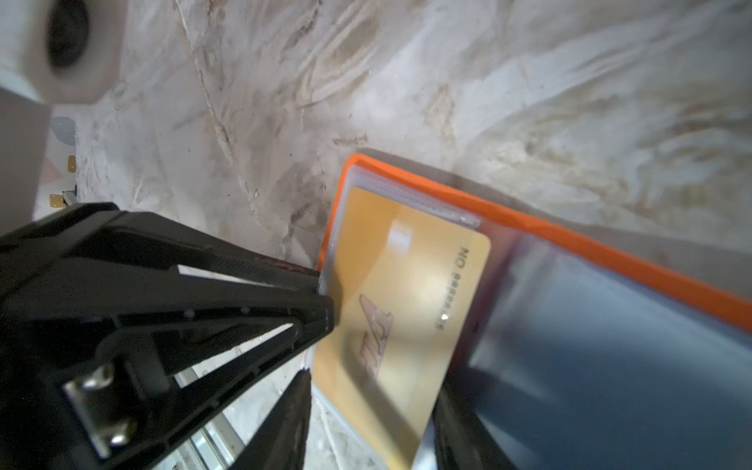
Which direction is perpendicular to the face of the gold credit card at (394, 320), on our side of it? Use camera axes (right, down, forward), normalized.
x=-0.59, y=0.05, z=-0.81
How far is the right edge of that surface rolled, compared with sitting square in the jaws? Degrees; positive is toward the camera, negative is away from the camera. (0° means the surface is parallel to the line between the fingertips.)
37
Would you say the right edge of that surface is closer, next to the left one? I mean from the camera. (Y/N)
Y
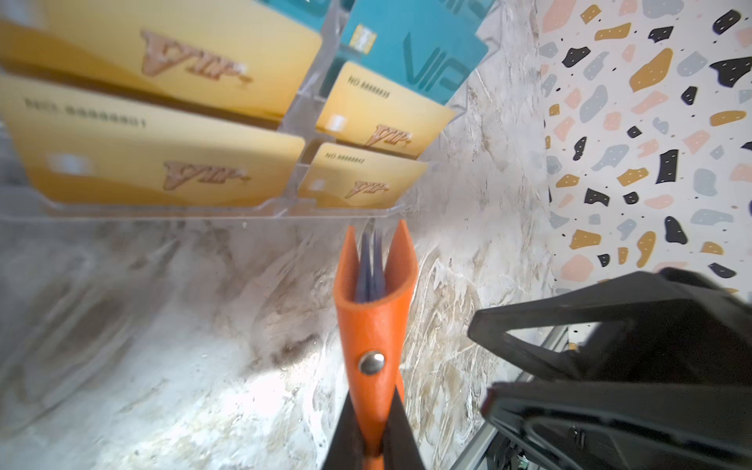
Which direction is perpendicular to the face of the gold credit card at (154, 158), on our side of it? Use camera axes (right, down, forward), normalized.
x=0.40, y=0.84, z=-0.37
